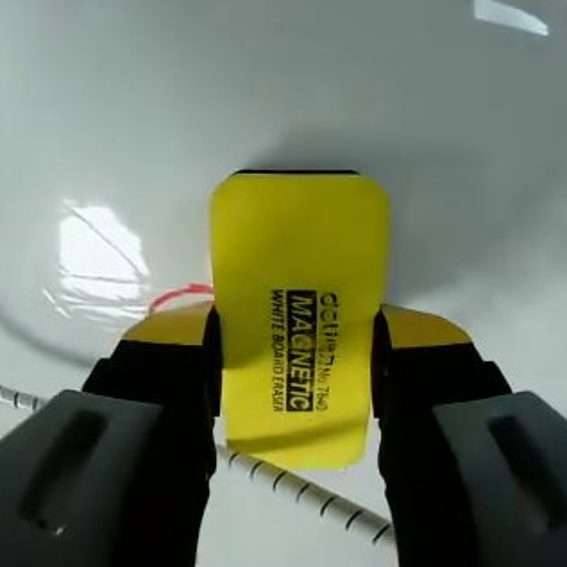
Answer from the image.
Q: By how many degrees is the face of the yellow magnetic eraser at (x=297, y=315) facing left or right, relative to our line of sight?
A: 0°
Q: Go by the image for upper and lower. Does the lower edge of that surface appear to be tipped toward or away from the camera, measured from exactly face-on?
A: Away
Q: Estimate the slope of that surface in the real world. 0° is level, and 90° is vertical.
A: 5°
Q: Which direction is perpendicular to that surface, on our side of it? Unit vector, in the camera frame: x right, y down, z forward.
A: x=-0.04, y=0.30, z=-0.95
